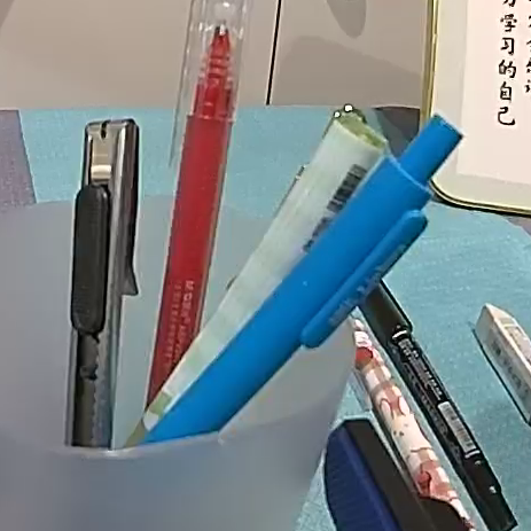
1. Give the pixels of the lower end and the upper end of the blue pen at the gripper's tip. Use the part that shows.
(159, 456) and (454, 128)
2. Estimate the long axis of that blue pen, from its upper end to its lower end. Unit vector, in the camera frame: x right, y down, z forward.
(-0.63, 0.73, 0.28)
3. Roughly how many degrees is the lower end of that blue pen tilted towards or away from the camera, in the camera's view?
17 degrees away
